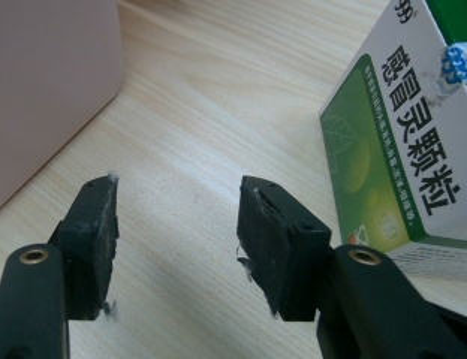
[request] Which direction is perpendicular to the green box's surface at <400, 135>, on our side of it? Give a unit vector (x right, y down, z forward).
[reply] x=-0.98, y=-0.06, z=-0.18
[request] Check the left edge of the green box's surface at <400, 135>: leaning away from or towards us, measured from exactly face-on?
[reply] Away.
